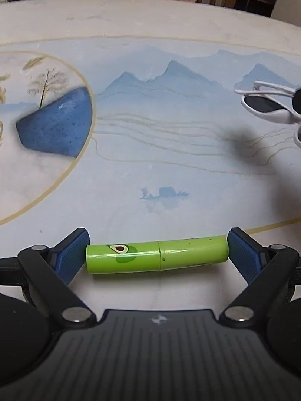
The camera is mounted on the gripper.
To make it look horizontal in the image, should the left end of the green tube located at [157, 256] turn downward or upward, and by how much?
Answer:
Turn it 5° up
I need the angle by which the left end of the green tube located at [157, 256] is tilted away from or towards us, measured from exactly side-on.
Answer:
8° towards
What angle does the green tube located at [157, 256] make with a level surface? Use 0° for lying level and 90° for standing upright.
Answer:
3°
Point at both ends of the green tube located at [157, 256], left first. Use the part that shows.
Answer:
[86, 260] and [228, 248]
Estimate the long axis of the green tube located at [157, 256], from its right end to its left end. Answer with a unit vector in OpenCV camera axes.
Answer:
[-0.99, 0.06, -0.12]
